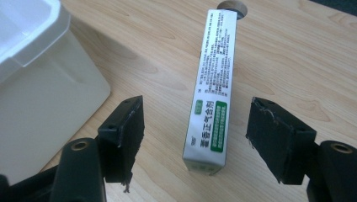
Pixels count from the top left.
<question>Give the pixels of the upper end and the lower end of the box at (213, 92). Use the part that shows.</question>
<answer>(222, 8) and (205, 172)</answer>
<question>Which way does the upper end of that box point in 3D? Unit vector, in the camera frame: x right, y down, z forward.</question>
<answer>(0.17, -0.90, 0.40)</answer>
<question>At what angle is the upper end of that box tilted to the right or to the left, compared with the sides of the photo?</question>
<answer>6 degrees to the right</answer>
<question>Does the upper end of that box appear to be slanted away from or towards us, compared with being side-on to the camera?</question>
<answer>away from us</answer>
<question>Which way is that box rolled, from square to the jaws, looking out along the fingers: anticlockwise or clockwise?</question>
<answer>clockwise</answer>
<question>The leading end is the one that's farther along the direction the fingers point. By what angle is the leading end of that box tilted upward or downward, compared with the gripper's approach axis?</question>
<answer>48 degrees upward</answer>
